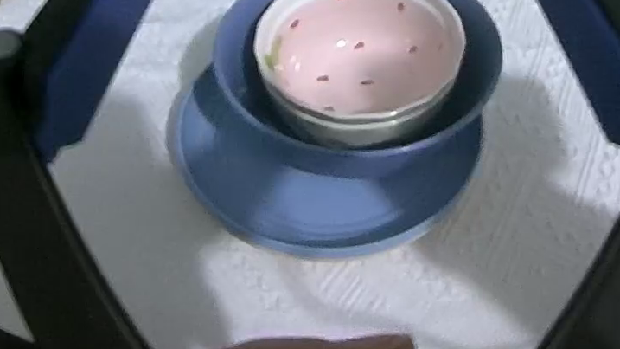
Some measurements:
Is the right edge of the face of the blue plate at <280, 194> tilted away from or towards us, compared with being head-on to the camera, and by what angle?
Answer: 3° towards
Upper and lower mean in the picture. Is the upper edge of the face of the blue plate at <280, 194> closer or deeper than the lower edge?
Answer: Deeper
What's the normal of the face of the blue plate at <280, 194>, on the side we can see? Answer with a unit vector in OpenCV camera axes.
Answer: (-0.01, -0.54, -0.84)
